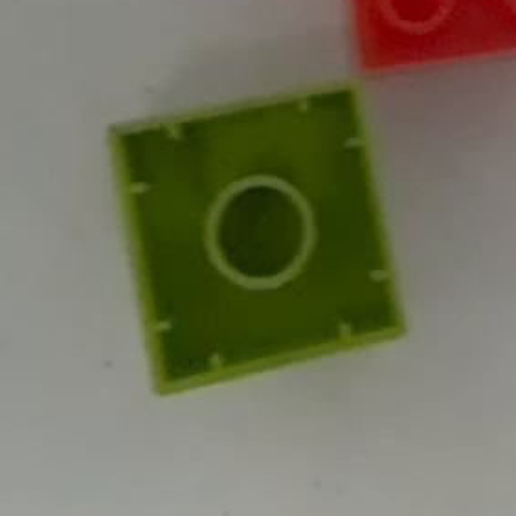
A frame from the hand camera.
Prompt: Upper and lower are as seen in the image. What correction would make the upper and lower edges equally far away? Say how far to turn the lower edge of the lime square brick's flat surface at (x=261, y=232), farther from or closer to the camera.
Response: turn it closer to the camera by 2°

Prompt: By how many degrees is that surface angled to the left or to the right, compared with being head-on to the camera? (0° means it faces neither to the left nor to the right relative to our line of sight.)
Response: right by 1°

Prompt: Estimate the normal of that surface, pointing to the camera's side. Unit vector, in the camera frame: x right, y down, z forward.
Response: [0.02, 0.05, -1.00]

